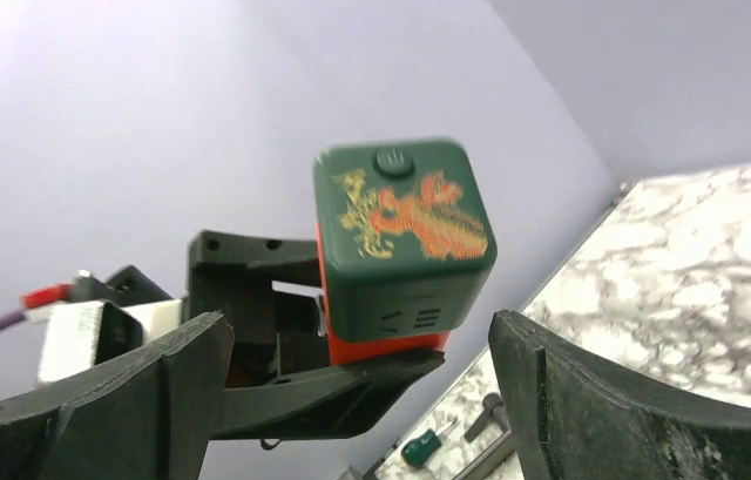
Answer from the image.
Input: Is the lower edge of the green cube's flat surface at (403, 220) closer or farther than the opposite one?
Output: closer
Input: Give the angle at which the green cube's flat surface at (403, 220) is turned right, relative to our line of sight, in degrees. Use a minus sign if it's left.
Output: 6
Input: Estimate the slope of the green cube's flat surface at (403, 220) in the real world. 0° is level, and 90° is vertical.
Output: 59°
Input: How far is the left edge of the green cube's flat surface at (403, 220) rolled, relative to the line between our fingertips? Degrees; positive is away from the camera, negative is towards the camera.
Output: -3
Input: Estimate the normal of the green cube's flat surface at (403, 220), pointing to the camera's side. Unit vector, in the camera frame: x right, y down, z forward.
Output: x=0.04, y=-0.48, z=-0.88
